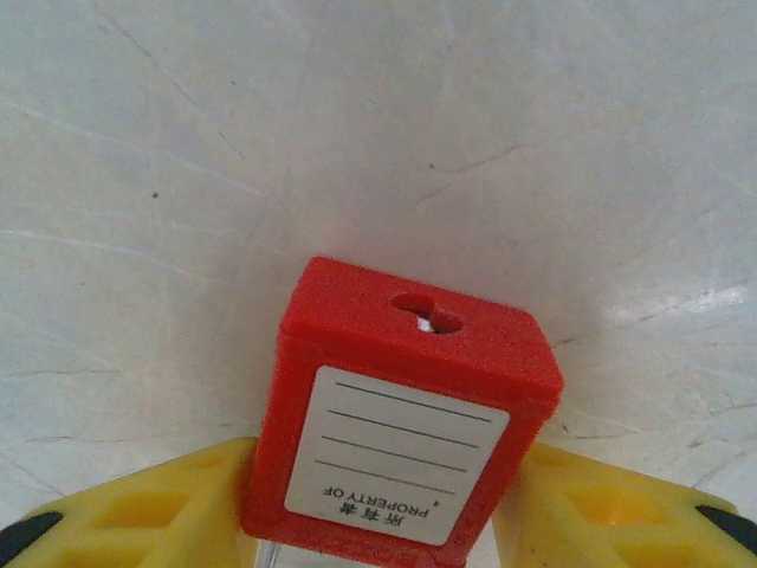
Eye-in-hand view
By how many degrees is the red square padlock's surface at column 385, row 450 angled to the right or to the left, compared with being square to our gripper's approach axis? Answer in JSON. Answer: {"direction": "left", "degrees": 4}
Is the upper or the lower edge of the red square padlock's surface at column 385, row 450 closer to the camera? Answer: Upper
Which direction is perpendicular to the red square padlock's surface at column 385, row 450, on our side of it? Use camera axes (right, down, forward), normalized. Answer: (-0.06, 0.42, -0.91)
